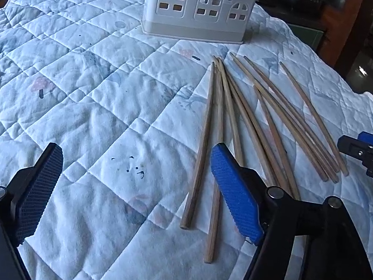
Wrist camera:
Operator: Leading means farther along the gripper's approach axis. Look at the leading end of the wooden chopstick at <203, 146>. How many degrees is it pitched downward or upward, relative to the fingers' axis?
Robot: 23° upward
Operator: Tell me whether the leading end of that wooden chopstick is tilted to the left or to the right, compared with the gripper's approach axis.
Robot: to the right
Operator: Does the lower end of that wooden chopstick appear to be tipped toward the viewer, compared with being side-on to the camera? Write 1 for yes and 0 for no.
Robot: 1
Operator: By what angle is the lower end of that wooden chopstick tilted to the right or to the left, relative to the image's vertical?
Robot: 10° to the left
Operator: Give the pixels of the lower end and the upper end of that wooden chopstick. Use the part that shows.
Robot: <185, 229> and <213, 62>
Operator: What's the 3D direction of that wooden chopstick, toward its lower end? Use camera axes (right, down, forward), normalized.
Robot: (-0.17, 0.75, -0.64)
